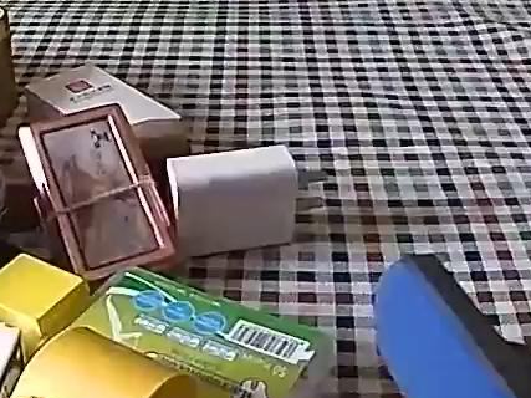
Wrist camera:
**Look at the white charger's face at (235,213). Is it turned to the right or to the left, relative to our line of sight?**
right

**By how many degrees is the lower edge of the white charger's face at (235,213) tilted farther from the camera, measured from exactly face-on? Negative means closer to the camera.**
33

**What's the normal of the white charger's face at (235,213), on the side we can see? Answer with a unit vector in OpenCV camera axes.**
[0.31, 0.50, -0.81]

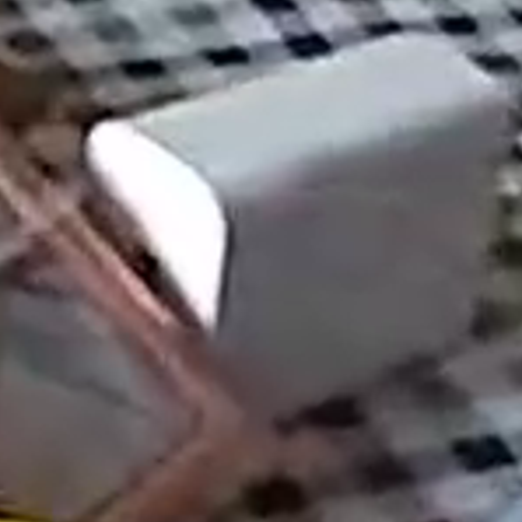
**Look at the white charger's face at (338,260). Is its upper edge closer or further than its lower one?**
closer

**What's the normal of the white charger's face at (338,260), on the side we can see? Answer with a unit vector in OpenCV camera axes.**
[0.69, 0.39, -0.61]

